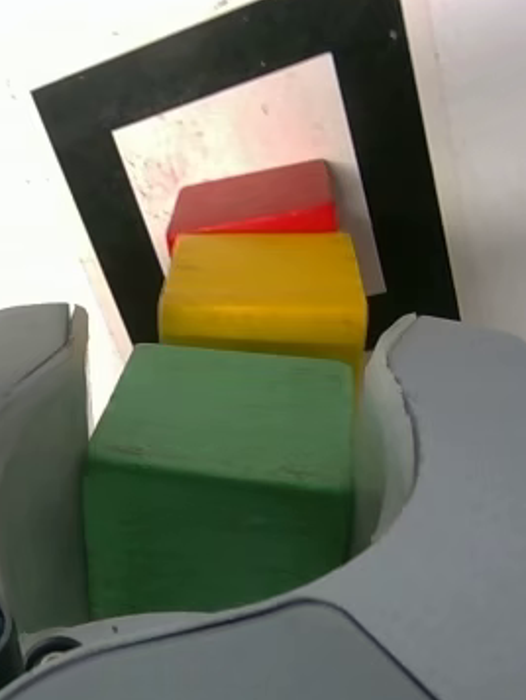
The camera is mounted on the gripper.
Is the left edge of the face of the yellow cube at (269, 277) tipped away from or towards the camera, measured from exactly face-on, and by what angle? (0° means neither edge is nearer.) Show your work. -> Normal (right, down, forward): x=0.00, y=-0.84, z=-0.54
Result: 0 degrees.
